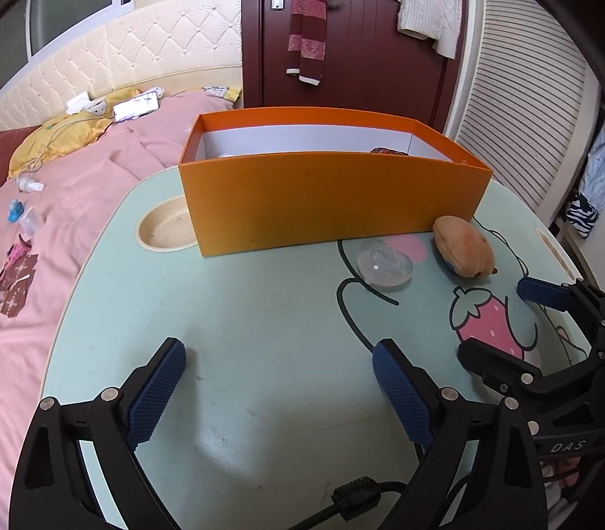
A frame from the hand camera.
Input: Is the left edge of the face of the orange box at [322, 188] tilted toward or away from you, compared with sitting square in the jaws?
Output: toward
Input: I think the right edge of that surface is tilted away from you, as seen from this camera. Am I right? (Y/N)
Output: Y
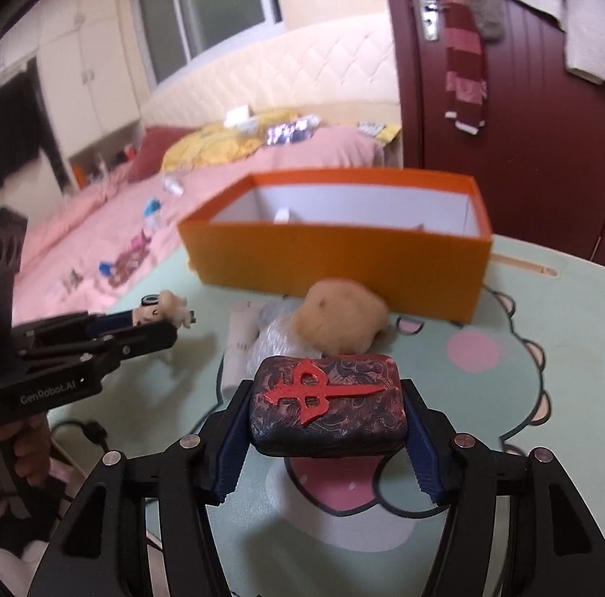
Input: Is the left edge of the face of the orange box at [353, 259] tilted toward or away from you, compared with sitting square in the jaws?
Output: away
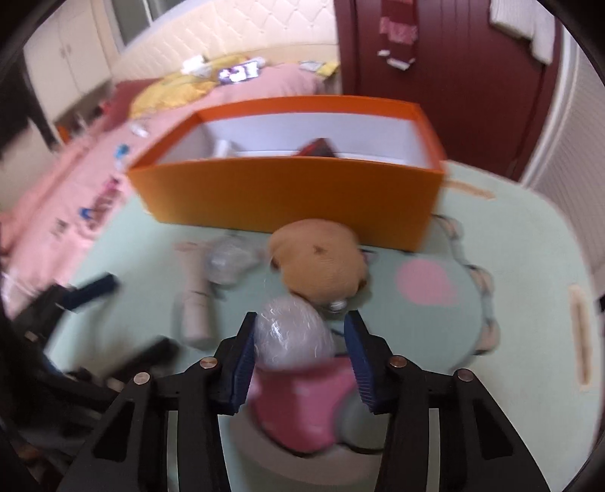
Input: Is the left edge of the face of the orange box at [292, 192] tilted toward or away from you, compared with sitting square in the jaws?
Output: away
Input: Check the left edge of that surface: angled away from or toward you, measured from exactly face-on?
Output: away
